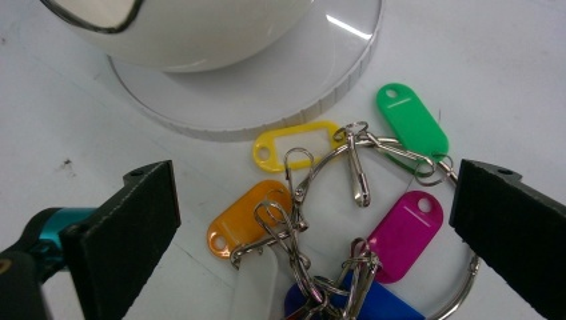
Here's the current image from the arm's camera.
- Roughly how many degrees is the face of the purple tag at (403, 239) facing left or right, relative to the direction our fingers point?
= 7° left
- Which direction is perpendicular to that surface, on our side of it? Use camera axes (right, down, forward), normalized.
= [-0.09, -0.27, -0.96]
